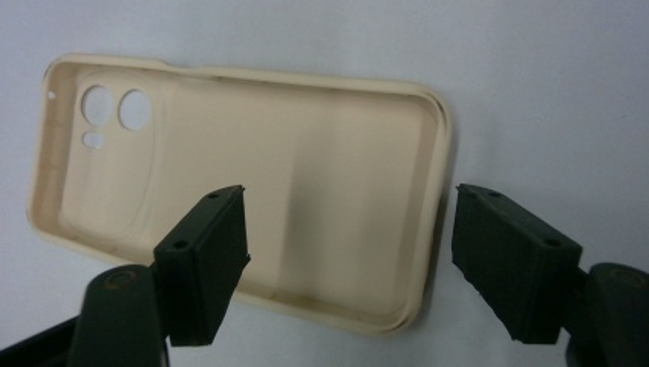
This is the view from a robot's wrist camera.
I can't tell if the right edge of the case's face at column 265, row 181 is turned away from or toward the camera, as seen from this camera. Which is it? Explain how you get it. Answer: Normal (right, down, forward): (-0.27, -0.01, -0.96)
Result: toward
